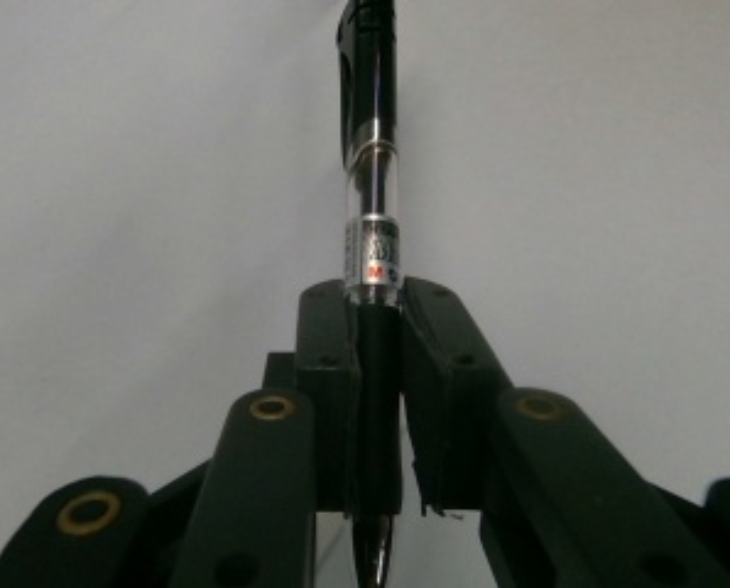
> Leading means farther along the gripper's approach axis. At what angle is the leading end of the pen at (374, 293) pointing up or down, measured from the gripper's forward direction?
up by 59°
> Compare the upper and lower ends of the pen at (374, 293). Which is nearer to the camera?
lower
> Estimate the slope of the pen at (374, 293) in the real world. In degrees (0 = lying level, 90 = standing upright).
10°
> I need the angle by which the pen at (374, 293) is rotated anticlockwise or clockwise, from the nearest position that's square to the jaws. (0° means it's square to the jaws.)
0°
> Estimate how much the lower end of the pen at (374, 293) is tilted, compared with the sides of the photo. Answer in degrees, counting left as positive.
-1
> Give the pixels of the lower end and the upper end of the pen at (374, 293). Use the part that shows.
(379, 587) and (368, 0)
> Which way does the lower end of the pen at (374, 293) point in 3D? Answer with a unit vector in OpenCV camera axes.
[0.01, 0.97, -0.23]
